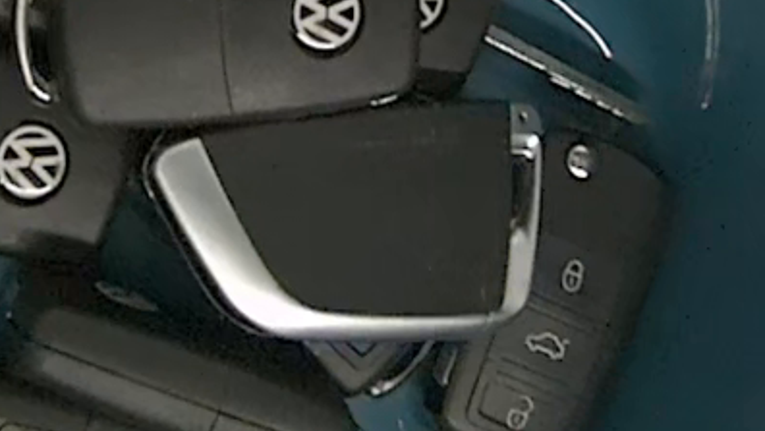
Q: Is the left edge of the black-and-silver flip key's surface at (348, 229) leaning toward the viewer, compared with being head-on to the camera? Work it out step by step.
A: Normal (right, down, forward): (0.50, 0.13, -0.86)
Result: Yep
